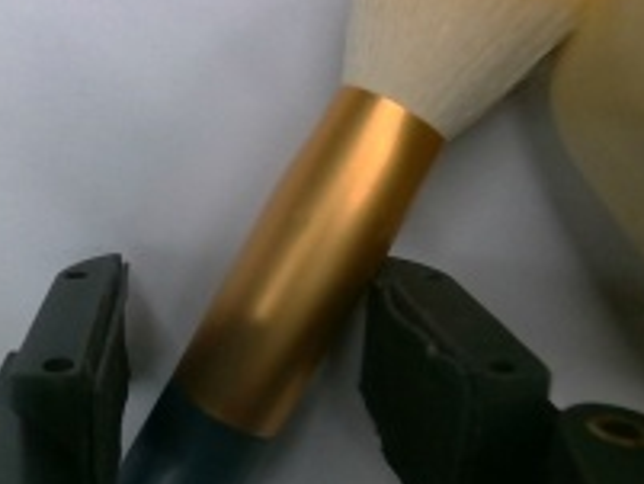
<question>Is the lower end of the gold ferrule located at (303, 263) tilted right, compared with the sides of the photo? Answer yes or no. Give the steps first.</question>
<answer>Ends: lower (213, 416); upper (396, 104)
Result: no</answer>
